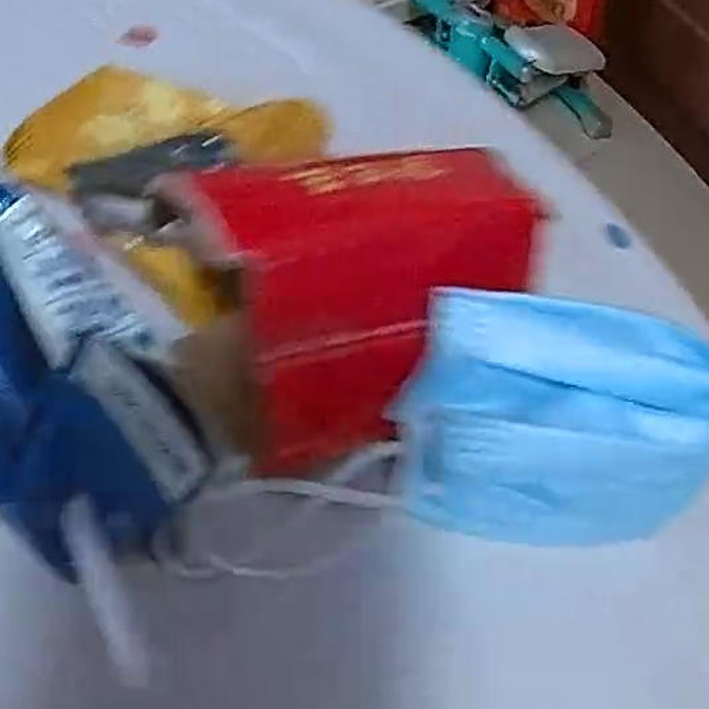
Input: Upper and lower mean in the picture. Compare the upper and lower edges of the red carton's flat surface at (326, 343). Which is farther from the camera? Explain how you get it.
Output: Normal (right, down, forward): (0.35, 0.51, -0.79)
Result: the lower edge
